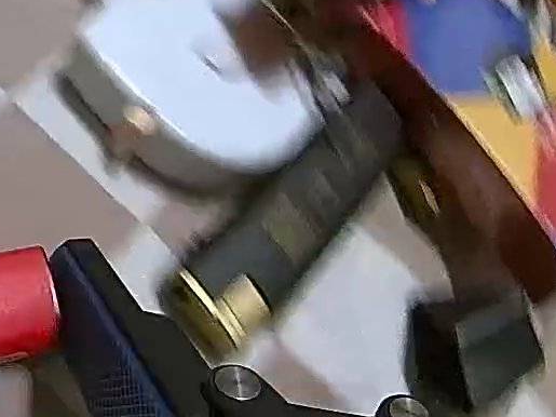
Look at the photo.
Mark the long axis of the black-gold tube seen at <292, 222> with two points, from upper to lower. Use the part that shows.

<389, 100> and <182, 334>

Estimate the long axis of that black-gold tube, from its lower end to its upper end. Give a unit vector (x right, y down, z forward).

[0.56, -0.56, 0.60]

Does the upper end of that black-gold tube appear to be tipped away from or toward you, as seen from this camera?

away

